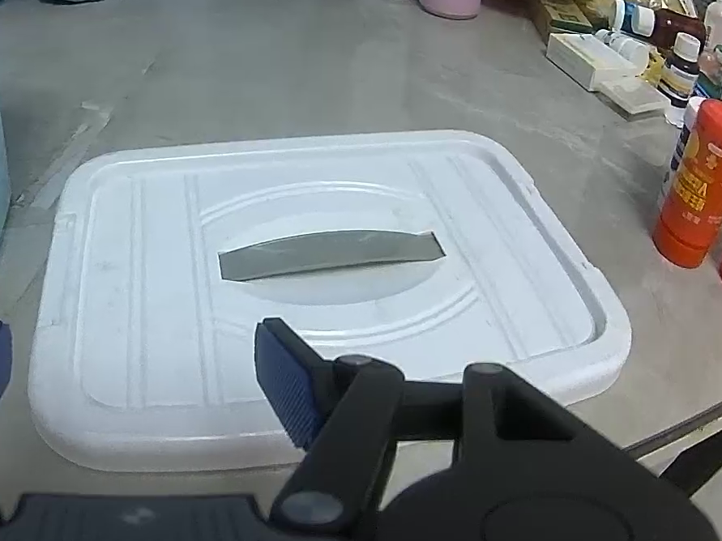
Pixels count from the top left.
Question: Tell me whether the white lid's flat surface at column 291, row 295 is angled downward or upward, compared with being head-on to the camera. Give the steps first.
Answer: Normal (right, down, forward): (0.14, -0.73, -0.67)
Result: Up

